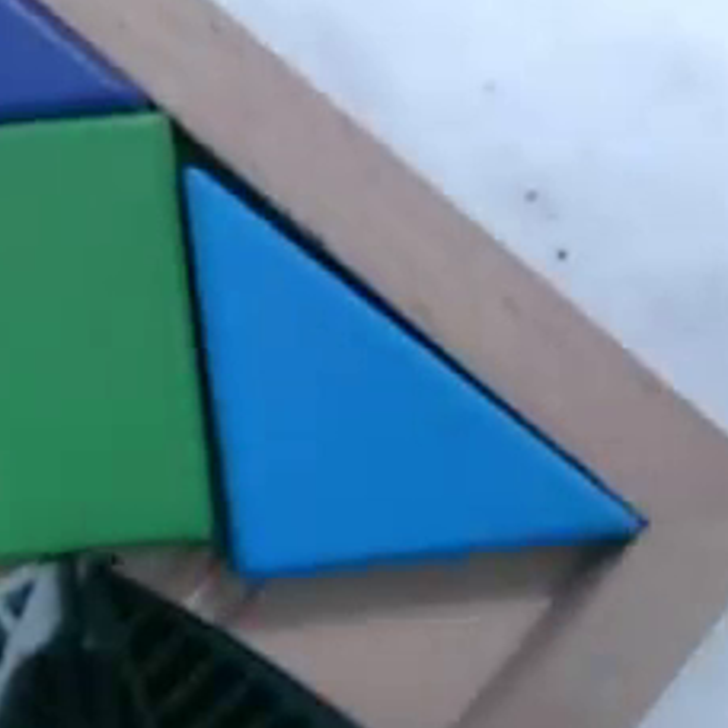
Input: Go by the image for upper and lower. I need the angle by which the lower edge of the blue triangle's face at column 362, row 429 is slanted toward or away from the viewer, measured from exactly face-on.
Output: 0 degrees
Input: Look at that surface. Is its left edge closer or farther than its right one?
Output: closer
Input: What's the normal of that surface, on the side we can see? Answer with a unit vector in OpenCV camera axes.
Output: x=0.22, y=-0.04, z=-0.98
